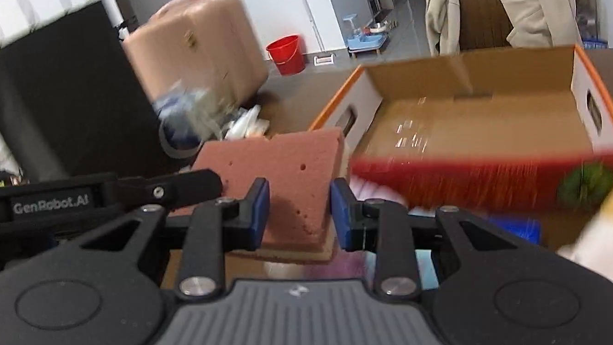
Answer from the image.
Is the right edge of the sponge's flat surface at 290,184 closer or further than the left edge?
closer
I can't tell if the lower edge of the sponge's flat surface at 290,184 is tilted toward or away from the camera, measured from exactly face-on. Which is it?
toward the camera
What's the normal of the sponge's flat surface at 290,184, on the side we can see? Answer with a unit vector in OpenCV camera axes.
(-0.30, -0.60, -0.74)
